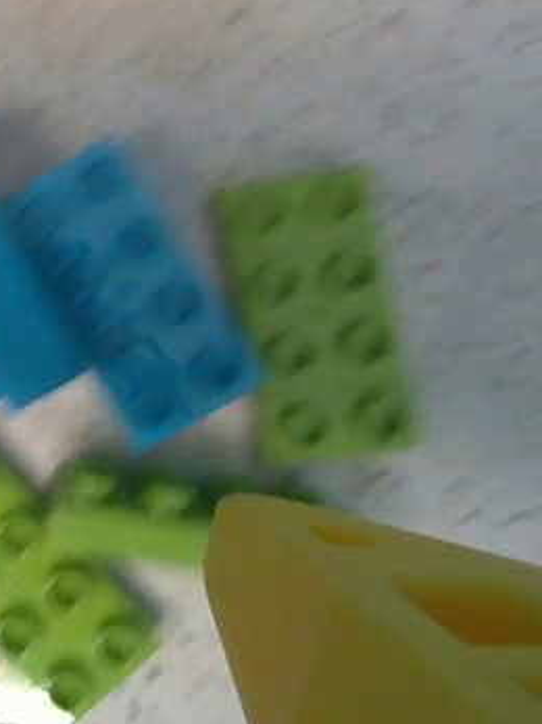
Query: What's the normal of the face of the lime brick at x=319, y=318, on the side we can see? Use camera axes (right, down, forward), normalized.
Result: (0.25, 0.06, -0.97)
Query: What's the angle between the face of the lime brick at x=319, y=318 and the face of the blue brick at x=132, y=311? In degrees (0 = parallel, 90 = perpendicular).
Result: 4°
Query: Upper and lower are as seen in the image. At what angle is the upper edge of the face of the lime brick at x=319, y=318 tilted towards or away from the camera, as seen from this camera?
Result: towards the camera by 1°
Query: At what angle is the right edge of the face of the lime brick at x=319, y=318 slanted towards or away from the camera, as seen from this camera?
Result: away from the camera by 17°
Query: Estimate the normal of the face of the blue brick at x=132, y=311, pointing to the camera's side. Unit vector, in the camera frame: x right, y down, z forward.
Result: (0.32, 0.05, -0.95)
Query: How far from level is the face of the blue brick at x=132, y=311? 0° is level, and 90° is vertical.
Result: 4°
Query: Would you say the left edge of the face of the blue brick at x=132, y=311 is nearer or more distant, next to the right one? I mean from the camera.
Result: nearer
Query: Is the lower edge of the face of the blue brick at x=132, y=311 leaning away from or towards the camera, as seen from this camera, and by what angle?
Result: 0°
